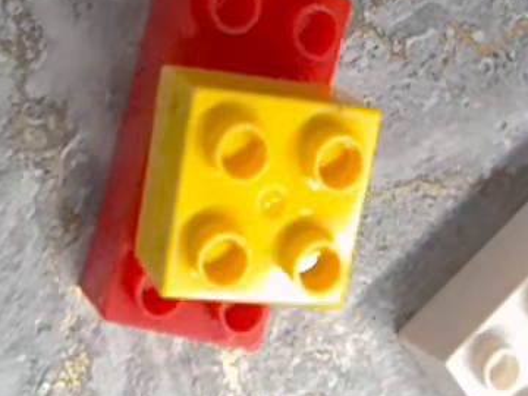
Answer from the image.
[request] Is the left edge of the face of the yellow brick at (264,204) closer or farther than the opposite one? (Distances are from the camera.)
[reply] closer
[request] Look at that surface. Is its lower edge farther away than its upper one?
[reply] yes
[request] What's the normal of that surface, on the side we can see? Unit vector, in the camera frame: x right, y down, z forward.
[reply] x=0.30, y=0.20, z=-0.93
